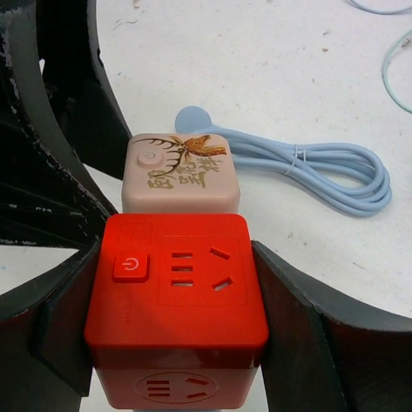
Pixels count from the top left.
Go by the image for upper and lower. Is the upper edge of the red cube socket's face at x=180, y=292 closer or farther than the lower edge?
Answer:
farther
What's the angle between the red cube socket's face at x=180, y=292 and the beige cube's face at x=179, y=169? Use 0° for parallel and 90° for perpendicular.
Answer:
2 deg
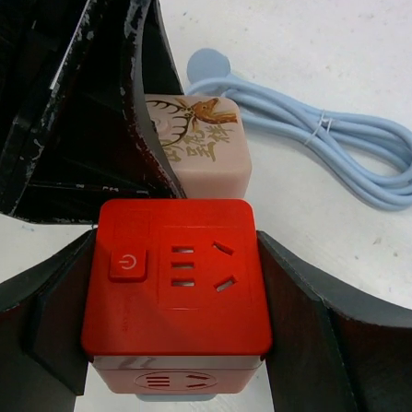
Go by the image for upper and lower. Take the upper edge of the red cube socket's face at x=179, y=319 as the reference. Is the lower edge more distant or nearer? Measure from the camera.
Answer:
nearer
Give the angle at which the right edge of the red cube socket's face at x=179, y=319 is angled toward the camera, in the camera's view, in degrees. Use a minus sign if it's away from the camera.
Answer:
-1
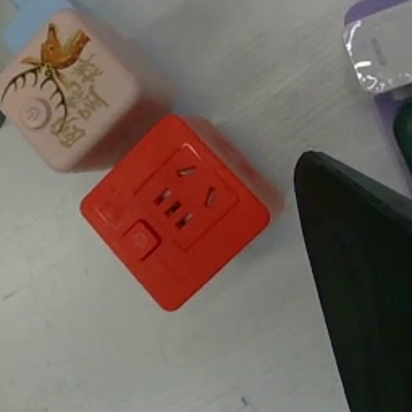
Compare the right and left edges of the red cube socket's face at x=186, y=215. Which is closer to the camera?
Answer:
the right edge
